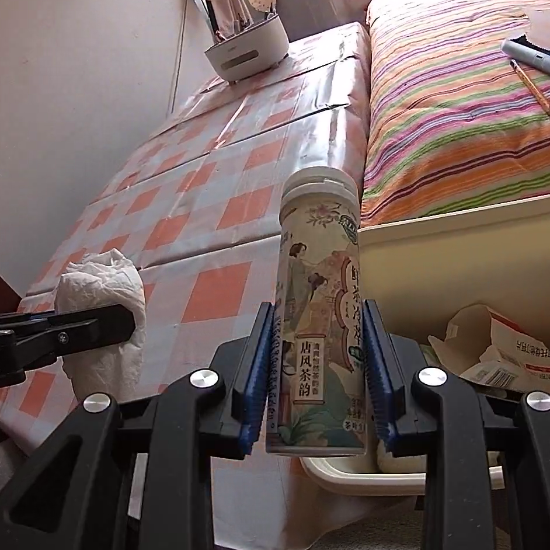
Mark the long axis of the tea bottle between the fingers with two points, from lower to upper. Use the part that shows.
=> (316, 457) and (321, 167)
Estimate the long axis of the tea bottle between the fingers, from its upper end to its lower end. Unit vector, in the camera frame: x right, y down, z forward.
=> [-0.08, 0.88, -0.47]
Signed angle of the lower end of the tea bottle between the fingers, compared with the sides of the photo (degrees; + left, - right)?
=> 1
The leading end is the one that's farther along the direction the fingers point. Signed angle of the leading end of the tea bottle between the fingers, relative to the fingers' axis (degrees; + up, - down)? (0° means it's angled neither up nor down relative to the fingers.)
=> 38
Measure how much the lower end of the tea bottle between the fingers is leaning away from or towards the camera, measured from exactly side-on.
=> 26° towards the camera
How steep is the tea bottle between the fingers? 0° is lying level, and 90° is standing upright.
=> 13°
